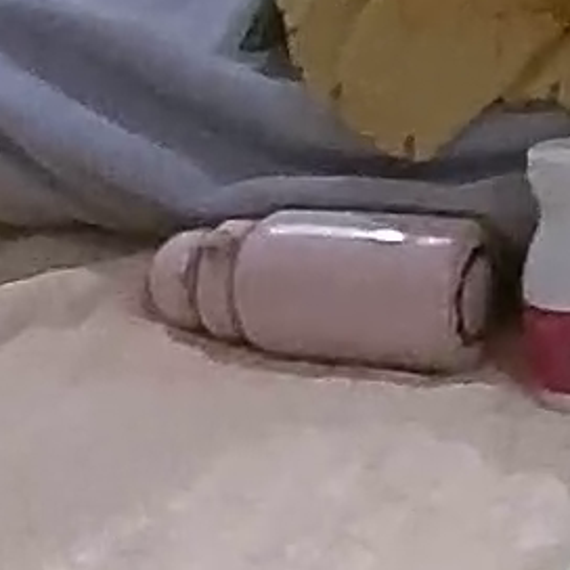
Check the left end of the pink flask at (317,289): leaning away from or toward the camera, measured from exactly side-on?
Away from the camera
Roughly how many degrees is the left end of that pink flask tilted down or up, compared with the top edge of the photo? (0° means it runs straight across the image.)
Up by 4°
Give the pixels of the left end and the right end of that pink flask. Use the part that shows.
(144,279) and (491,305)
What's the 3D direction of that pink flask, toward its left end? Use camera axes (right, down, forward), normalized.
[-0.85, -0.08, 0.51]
